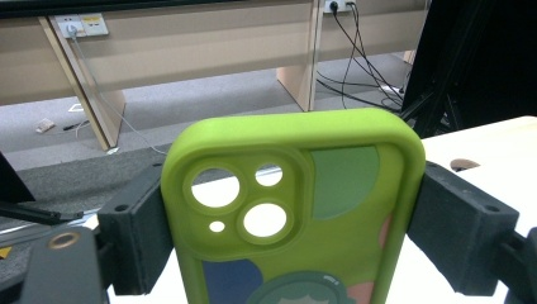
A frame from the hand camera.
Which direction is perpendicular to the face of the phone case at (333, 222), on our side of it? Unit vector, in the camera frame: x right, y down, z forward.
x=0.13, y=0.44, z=-0.89

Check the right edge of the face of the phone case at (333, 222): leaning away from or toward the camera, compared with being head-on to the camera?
Away from the camera

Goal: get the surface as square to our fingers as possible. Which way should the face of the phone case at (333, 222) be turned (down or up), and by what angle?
Turn it up by 8°

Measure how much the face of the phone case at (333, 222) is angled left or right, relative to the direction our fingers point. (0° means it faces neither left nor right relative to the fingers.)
Right by 8°

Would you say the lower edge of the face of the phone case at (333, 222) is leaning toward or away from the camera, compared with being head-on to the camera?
Away from the camera

